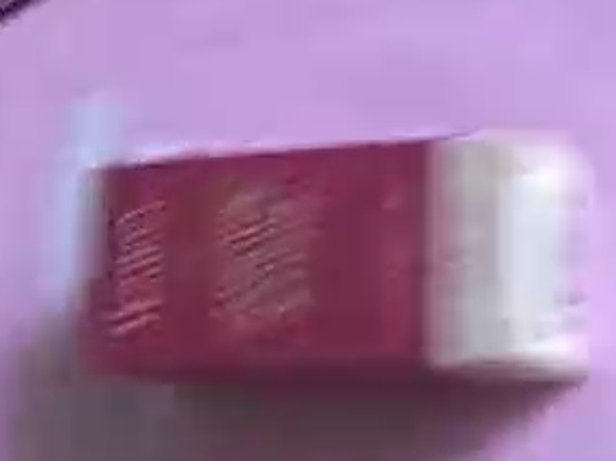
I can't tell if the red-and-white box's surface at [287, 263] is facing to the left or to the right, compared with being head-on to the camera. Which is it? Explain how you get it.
Normal (right, down, forward): x=-0.55, y=-0.21, z=-0.81
Result: to the left
